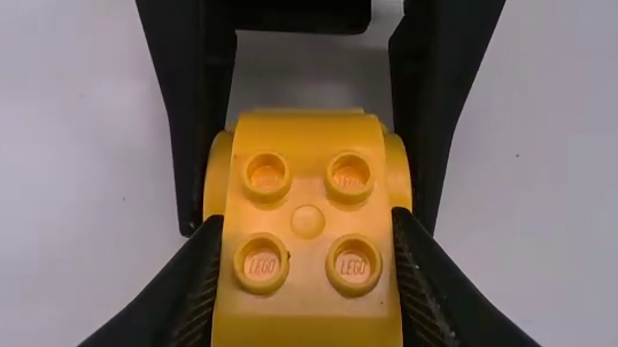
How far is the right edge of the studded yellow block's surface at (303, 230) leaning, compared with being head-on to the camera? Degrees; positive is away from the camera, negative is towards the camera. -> 0
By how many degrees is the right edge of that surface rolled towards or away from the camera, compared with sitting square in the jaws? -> 0 deg
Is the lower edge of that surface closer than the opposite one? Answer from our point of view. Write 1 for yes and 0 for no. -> 1
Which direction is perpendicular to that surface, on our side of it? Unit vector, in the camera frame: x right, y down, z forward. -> [0.01, -0.42, -0.91]
